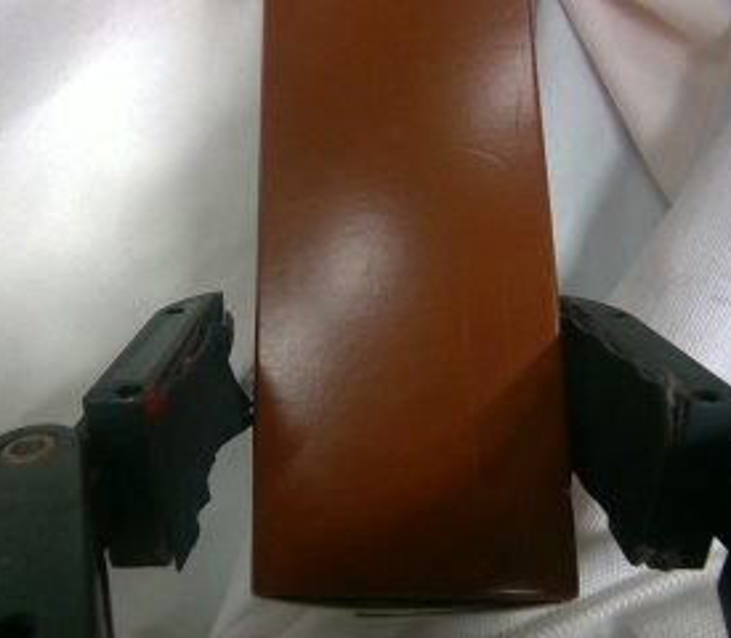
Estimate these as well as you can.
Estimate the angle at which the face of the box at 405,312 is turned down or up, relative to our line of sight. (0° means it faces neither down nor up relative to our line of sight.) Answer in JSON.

{"direction": "up", "degrees": 11}

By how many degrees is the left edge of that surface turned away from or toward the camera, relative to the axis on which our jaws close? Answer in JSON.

{"direction": "away", "degrees": 2}

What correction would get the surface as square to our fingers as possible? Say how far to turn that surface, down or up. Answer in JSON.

{"turn": "down", "degrees": 27}

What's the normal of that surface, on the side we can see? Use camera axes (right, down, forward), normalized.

x=0.01, y=-0.17, z=-0.98

